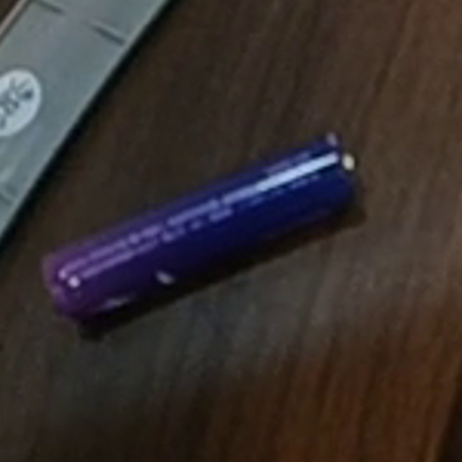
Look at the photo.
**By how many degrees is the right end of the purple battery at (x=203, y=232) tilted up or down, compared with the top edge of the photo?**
up by 24 deg

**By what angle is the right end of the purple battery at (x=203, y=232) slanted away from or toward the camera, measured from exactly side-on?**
toward by 7 deg

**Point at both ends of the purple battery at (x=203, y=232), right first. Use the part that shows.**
(x=354, y=168) and (x=53, y=301)

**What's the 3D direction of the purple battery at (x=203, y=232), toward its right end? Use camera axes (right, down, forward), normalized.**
x=0.92, y=-0.38, z=-0.10

